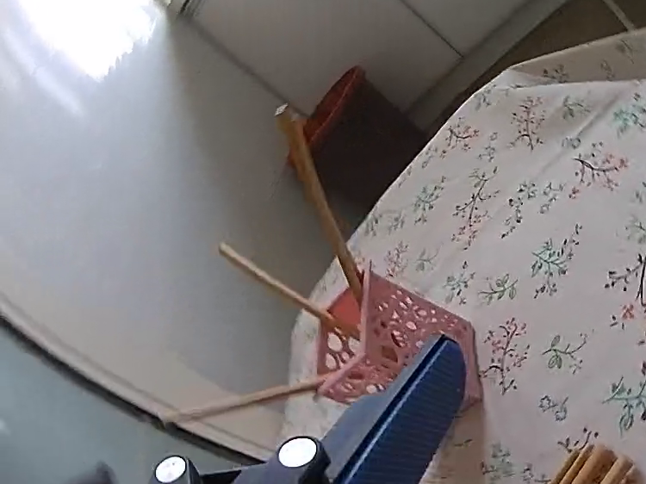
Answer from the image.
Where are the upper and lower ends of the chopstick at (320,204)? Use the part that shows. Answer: (283,105) and (365,301)
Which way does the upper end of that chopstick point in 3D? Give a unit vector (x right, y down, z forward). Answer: x=-0.42, y=-0.84, z=-0.33
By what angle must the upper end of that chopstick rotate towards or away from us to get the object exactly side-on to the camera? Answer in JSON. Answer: {"turn": "away", "degrees": 17}
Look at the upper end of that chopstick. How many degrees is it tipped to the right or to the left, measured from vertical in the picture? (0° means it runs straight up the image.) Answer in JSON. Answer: {"direction": "left", "degrees": 23}
